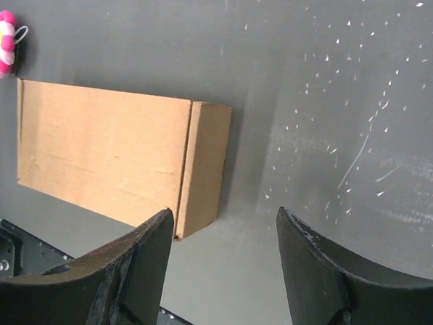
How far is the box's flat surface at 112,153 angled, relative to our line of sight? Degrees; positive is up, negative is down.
-2

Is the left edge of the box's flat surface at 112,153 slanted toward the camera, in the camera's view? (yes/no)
no

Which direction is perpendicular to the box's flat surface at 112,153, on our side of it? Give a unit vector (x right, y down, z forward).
[-0.46, 0.04, -0.89]

